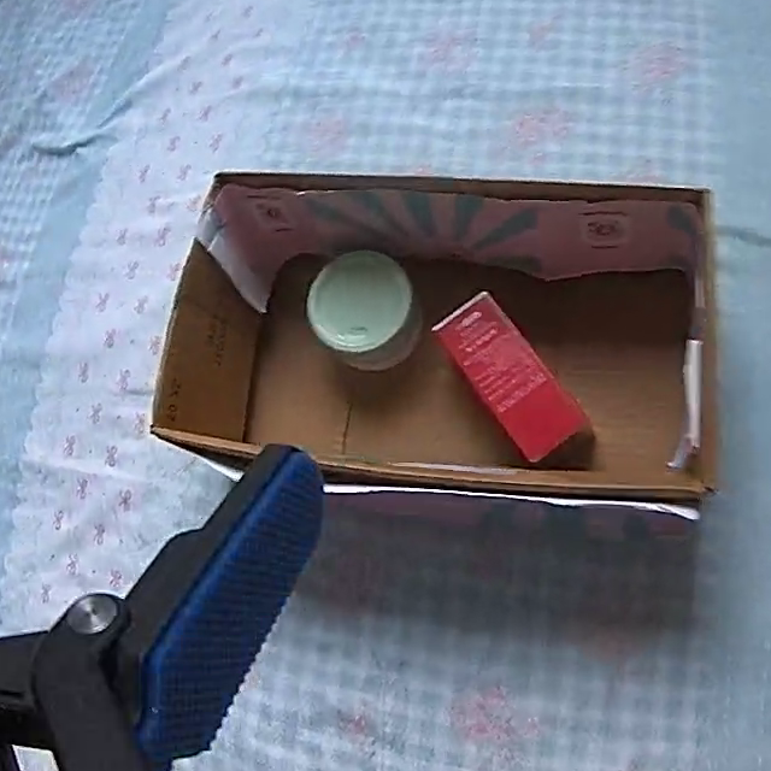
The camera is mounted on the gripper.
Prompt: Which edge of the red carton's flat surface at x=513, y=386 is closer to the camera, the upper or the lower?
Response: The lower edge

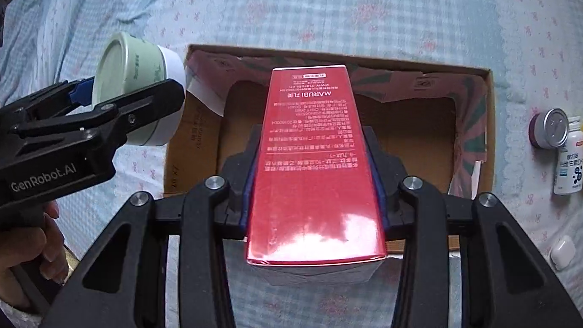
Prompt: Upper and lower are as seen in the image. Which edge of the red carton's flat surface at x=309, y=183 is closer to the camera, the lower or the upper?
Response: The lower edge

